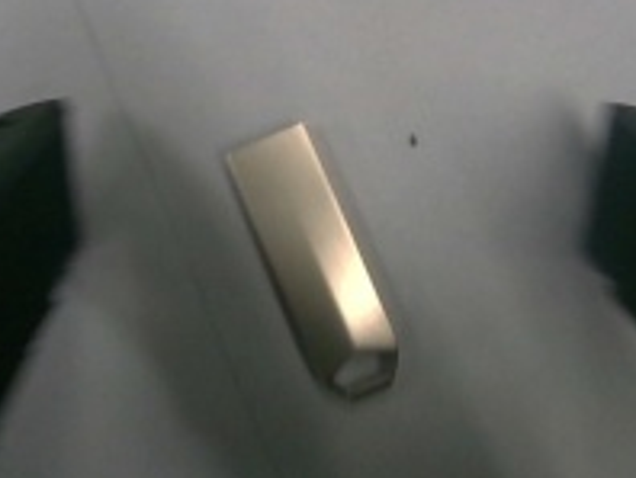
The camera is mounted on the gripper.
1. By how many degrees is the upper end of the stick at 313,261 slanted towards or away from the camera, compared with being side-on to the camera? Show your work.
Ends: upper 262,137; lower 368,395
Axis, lower to upper (right, down, forward): [-0.38, -0.92, -0.07]
Result: 6° towards
